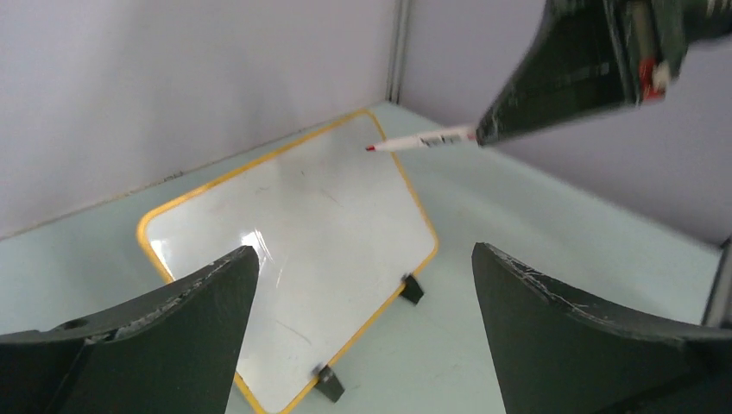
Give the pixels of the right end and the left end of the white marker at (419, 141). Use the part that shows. (475, 132) and (366, 149)
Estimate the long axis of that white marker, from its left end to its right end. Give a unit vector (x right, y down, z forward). [0.96, -0.12, -0.25]
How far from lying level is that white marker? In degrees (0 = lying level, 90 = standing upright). 18°
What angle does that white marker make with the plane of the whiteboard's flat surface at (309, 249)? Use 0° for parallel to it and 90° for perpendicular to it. 54°
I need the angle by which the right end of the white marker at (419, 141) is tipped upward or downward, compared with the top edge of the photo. 9° upward
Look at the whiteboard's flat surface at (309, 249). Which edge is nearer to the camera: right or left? The left edge
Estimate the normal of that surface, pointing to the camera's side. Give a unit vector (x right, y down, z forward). [0.62, -0.19, -0.76]
